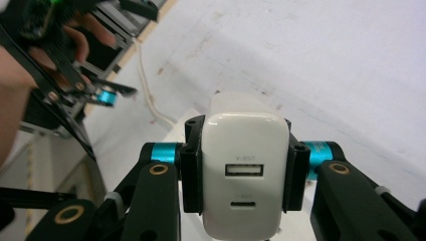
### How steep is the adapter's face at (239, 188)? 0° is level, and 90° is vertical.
48°

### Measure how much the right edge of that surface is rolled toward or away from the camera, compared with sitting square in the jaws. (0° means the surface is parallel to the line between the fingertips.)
2° toward

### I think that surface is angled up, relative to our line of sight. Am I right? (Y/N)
N

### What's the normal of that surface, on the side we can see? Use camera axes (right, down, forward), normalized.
[-0.03, 0.23, -0.97]

